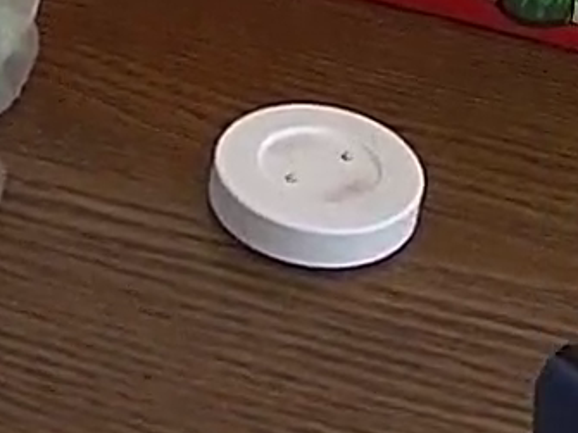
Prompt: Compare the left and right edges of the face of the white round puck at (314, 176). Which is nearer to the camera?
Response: the left edge

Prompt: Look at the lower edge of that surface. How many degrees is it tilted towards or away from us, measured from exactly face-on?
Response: towards us by 52 degrees

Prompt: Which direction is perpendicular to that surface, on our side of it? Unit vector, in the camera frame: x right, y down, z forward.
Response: [0.12, -0.76, -0.64]

